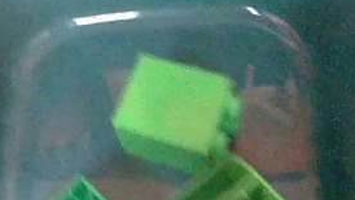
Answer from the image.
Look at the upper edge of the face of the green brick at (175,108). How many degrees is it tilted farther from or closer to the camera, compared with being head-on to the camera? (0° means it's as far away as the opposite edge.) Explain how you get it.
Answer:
Normal (right, down, forward): [-0.06, -0.42, -0.91]
Result: farther by 24°
